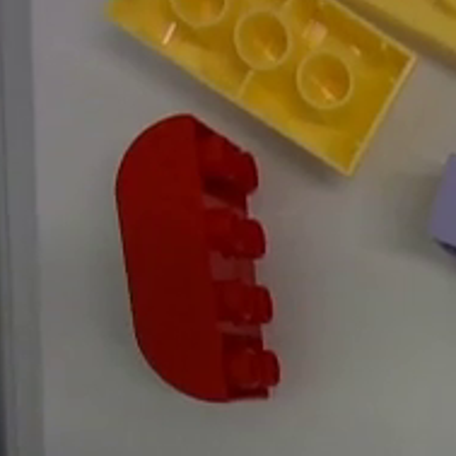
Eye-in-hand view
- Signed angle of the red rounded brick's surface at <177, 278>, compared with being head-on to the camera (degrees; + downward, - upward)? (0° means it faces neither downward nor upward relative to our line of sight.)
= 0
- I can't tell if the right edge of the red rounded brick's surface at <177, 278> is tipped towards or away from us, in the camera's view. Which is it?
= Towards.
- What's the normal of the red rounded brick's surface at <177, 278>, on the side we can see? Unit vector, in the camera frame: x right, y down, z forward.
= (-0.31, -0.05, -0.95)
